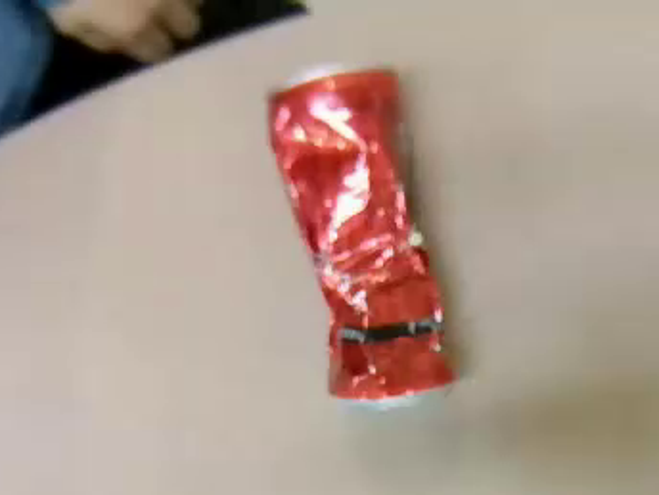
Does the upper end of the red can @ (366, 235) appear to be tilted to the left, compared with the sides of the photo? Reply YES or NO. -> YES
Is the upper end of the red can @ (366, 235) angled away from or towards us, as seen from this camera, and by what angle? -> away by 3°
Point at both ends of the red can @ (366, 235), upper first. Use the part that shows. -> (328, 73) and (405, 397)
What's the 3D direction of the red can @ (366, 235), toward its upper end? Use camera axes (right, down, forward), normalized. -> [-0.24, -0.97, 0.04]
